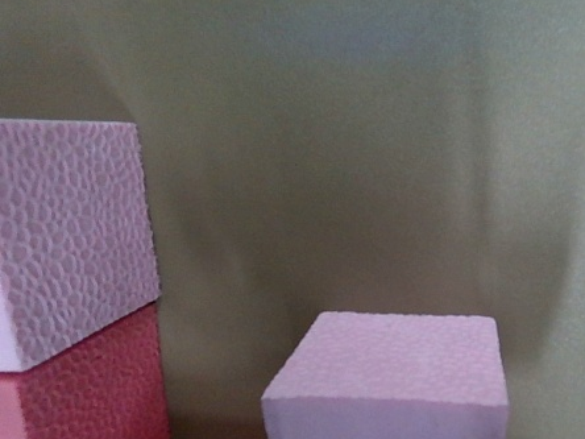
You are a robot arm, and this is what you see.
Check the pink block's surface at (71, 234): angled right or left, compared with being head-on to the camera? right
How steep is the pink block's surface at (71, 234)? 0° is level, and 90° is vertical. 89°
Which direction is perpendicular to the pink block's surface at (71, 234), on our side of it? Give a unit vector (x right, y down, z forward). [0.94, 0.01, -0.33]
